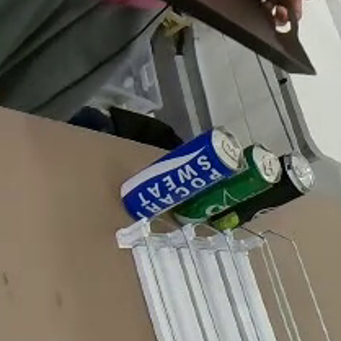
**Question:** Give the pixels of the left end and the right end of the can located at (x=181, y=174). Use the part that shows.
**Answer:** (x=126, y=208) and (x=237, y=142)

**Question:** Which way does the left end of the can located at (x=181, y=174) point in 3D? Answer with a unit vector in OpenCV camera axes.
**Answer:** (-0.76, 0.44, 0.48)

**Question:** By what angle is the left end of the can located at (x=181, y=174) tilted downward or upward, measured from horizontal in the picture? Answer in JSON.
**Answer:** {"direction": "down", "degrees": 31}

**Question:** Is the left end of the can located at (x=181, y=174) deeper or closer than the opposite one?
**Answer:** deeper

